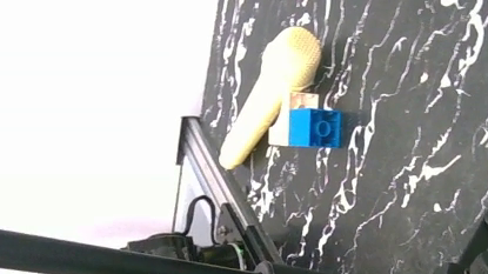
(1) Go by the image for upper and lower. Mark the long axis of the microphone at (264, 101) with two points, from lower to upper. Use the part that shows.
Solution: (224, 168) and (308, 30)
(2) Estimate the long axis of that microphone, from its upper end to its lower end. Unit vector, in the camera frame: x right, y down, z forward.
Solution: [-0.29, 0.46, 0.84]
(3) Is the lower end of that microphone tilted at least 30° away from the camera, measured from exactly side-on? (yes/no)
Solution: Yes.
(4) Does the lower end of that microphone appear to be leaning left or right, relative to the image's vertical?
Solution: Left.
